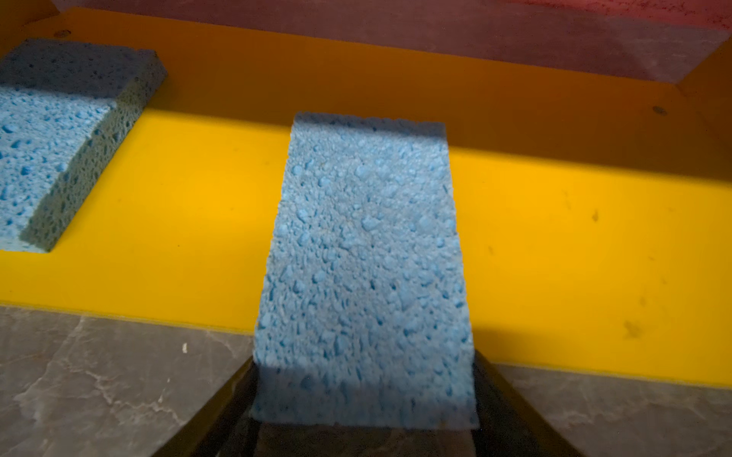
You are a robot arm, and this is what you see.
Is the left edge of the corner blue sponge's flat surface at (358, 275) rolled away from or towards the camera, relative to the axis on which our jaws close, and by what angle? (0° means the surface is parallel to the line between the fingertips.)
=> towards by 3°
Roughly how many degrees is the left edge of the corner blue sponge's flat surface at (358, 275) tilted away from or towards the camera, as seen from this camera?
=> towards by 3°
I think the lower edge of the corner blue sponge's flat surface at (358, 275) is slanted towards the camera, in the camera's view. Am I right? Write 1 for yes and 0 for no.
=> 1
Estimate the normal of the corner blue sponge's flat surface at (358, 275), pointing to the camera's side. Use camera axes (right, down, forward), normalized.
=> x=0.08, y=-0.49, z=-0.87
